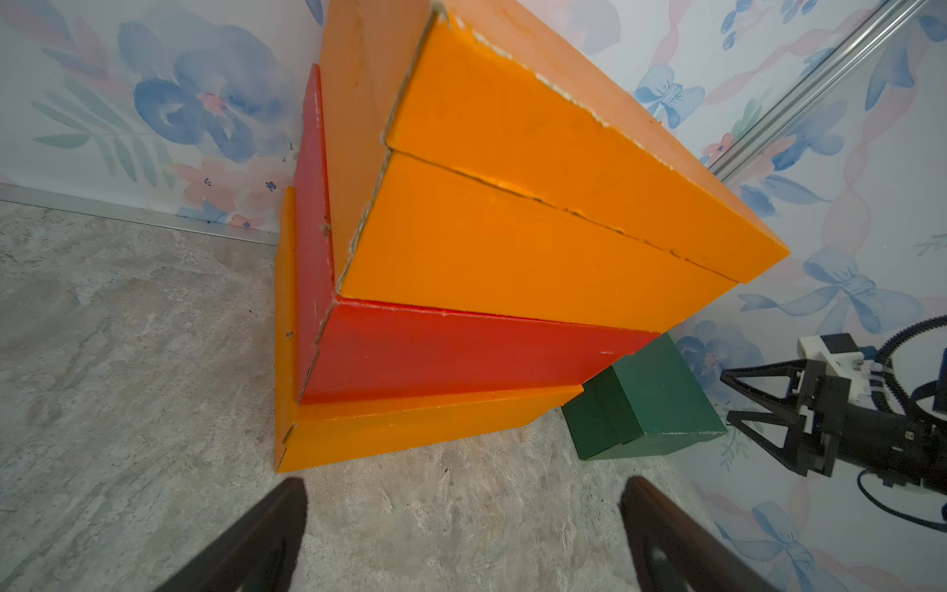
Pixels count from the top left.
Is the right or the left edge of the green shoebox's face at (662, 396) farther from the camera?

the right edge

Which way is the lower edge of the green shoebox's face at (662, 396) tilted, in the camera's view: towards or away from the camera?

towards the camera

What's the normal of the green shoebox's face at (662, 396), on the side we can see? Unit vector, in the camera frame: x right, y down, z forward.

x=0.52, y=-0.60, z=-0.61

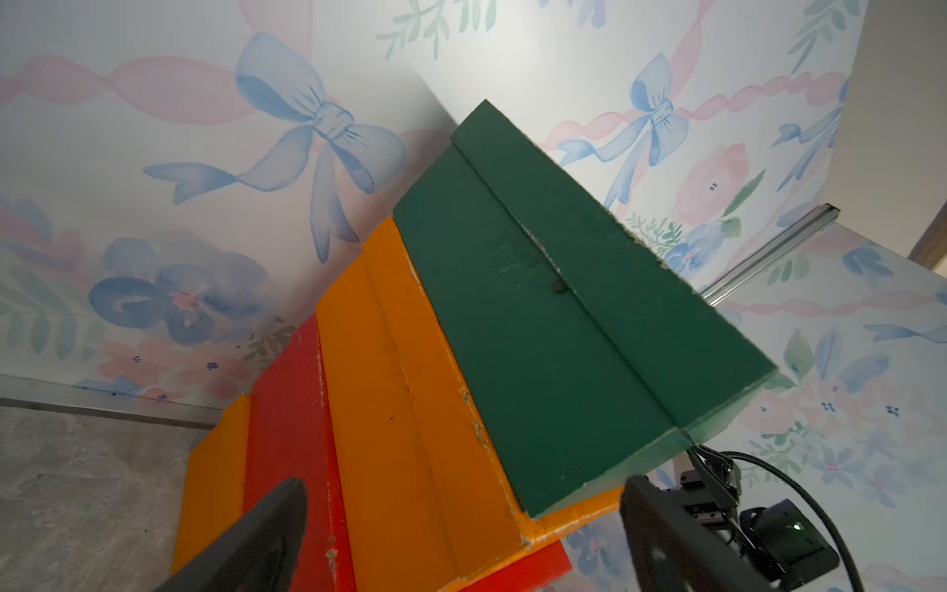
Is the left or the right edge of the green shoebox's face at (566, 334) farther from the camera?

the left edge

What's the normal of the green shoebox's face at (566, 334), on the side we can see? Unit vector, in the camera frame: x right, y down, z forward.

x=-0.57, y=-0.32, z=-0.75

